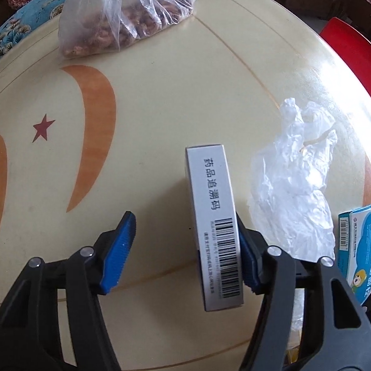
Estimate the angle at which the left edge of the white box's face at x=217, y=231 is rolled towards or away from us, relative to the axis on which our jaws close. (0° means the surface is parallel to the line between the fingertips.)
away by 3°

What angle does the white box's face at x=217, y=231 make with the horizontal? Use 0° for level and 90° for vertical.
1°

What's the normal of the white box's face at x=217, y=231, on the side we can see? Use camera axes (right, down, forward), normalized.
(-0.02, -0.17, -0.98)

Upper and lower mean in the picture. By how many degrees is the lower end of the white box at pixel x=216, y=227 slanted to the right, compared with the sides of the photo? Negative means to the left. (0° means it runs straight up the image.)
8

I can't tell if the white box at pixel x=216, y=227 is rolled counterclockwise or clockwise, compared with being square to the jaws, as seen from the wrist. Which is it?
CCW

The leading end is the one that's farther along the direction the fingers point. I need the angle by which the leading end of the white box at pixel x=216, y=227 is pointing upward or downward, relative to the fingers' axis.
up by 59°

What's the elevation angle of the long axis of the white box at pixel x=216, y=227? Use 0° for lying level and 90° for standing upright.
1°

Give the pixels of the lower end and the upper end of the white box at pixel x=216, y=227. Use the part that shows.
x=227, y=309 and x=202, y=144

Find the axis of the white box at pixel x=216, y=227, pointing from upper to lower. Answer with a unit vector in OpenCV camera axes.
(0.14, 0.97, -0.17)

